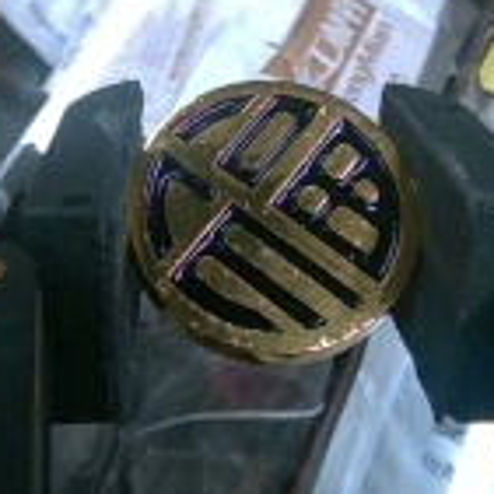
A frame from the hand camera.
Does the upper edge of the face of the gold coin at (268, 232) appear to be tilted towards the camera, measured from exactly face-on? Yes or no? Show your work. Normal (right, down, forward): x=-0.01, y=-0.35, z=-0.94
Result: no
